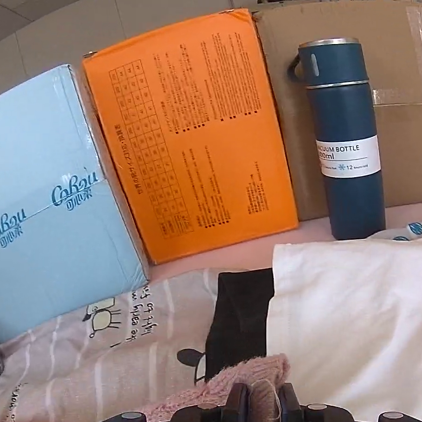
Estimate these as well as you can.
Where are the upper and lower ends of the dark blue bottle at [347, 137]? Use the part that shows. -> [328, 38] and [359, 238]
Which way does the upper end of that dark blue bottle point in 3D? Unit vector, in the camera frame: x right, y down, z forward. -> [-0.28, -0.90, -0.32]
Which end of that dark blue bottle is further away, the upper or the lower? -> Lower
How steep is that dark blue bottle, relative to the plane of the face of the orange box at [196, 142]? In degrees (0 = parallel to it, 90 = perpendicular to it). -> 2°
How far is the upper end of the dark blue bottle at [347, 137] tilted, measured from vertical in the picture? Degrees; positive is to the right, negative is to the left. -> -9
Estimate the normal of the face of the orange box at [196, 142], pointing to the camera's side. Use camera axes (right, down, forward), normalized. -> [-0.04, 0.31, -0.95]
